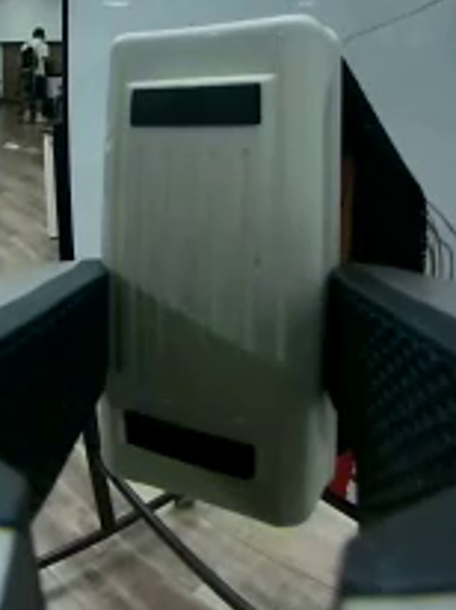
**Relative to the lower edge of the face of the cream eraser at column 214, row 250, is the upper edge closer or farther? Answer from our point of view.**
Closer

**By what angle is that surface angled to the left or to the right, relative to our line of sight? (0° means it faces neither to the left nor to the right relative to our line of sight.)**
Left by 24 degrees

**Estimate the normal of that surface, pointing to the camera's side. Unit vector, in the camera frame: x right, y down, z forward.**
[-0.37, 0.30, -0.88]

